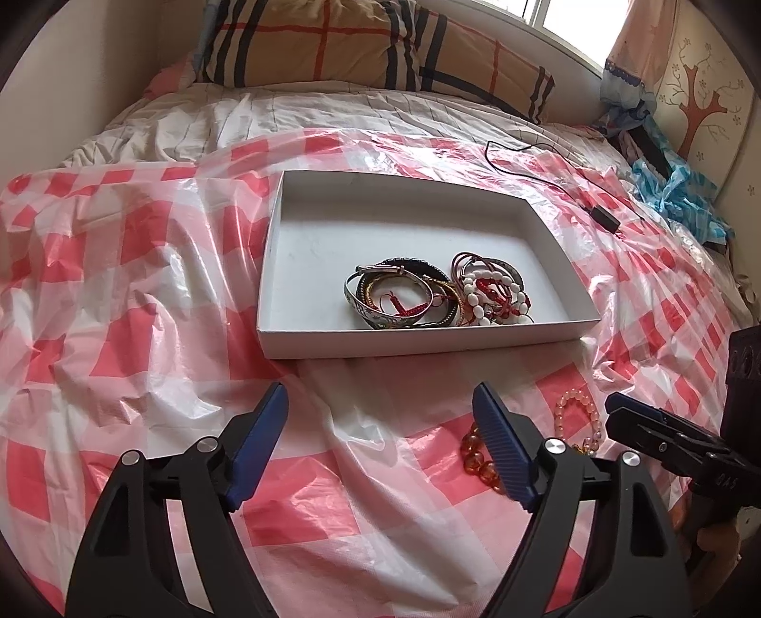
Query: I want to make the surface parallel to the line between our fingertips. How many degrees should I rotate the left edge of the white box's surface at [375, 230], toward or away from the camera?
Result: Turn it 10 degrees away from the camera.
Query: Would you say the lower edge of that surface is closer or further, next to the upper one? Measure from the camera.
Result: Closer.
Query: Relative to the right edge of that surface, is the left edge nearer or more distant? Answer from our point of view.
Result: Nearer.
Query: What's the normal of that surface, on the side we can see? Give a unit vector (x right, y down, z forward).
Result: (0.19, -0.57, -0.80)
